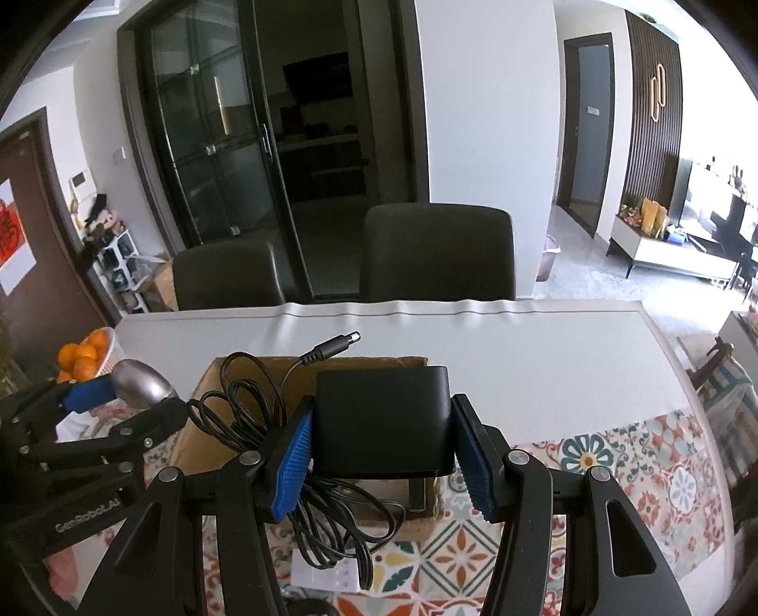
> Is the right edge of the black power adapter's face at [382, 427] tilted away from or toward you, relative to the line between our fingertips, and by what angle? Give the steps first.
Normal (right, down, forward): x=-0.06, y=-0.36, z=-0.93
Line between the fingertips: x=1.00, y=0.00, z=-0.01
Result: Toward by 3°
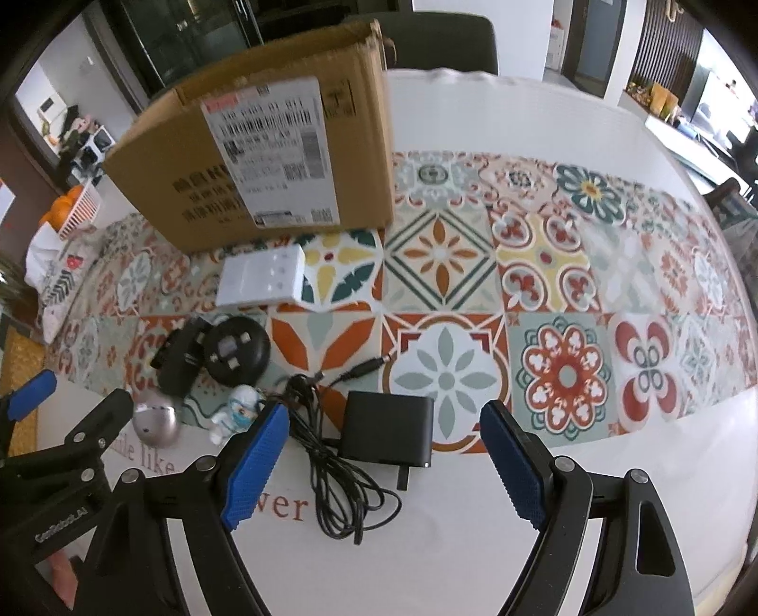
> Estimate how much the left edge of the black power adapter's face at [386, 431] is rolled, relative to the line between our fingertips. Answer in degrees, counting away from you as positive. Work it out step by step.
Normal (right, down, forward): x=-0.11, y=-0.45, z=-0.89
Line between the fingertips: x=1.00, y=0.00, z=-0.01
Result: 6
